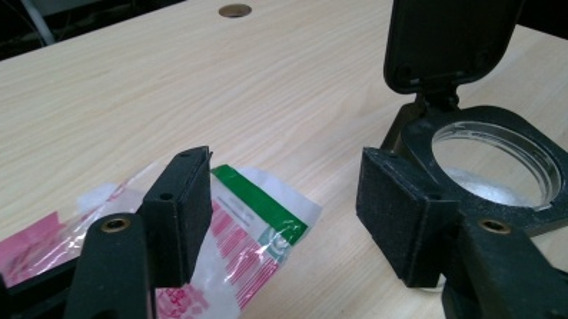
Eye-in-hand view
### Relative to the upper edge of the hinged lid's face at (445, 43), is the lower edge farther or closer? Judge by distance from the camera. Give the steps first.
Normal (right, down, forward): (0.27, 0.55, -0.79)
Result: Farther.

